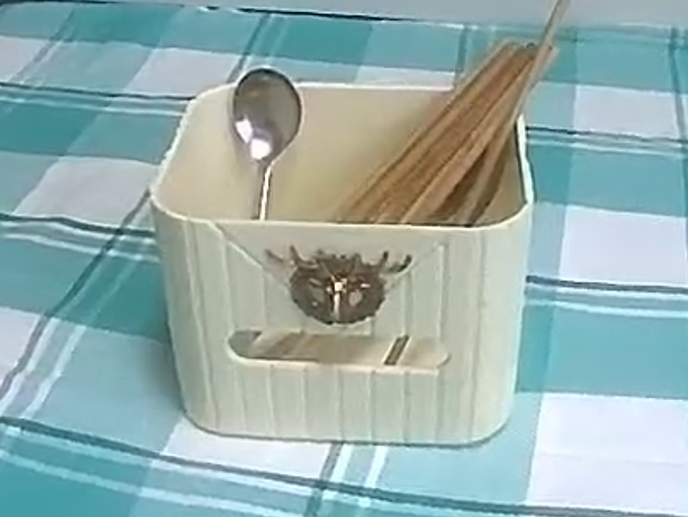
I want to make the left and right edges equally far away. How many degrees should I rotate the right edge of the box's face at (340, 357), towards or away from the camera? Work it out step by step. Normal (right, down, forward): x=-0.09, y=0.59, z=-0.80
Result: Turn it away from the camera by 7°
